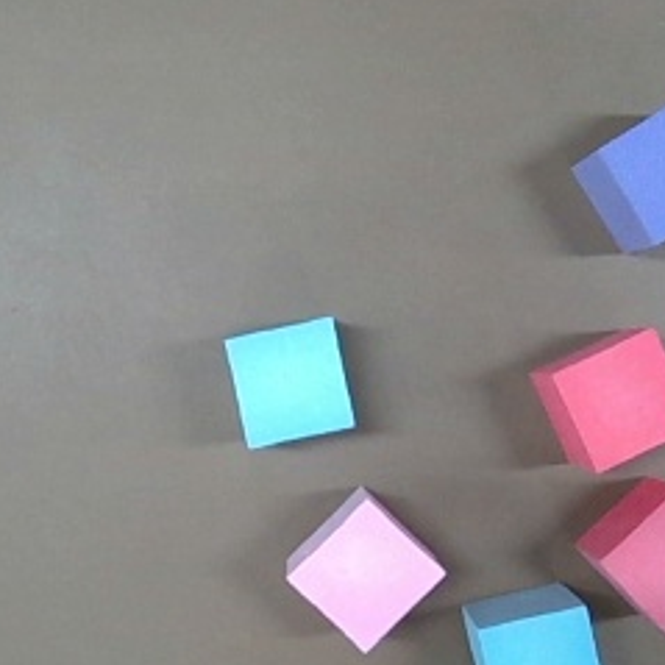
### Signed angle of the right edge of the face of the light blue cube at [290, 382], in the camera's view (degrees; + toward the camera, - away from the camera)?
0

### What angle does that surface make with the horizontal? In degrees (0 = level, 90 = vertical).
1 degree.

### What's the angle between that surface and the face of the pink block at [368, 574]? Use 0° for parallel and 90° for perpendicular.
1 degree.

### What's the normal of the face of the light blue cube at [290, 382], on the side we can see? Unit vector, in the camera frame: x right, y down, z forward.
x=0.04, y=-0.01, z=-1.00

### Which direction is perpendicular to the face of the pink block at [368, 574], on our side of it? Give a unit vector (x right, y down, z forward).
x=0.03, y=-0.03, z=-1.00

